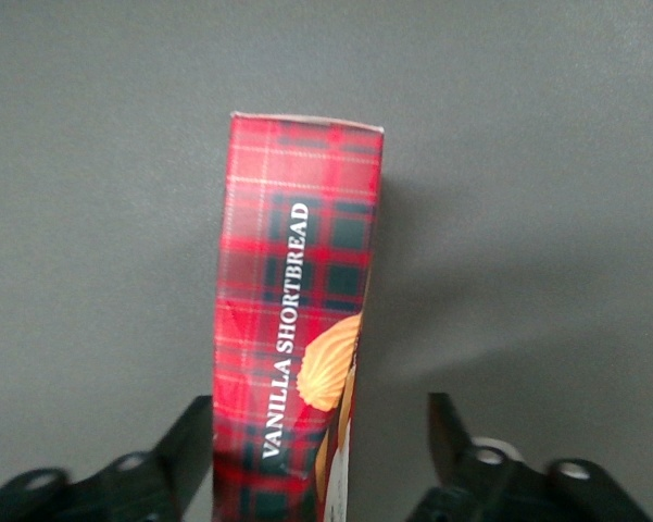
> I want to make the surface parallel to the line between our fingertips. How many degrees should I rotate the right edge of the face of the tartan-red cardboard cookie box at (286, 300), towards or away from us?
turn it towards us by 1°
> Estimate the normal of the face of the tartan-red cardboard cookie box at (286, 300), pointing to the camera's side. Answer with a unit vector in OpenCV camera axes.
(-0.04, 0.06, -1.00)
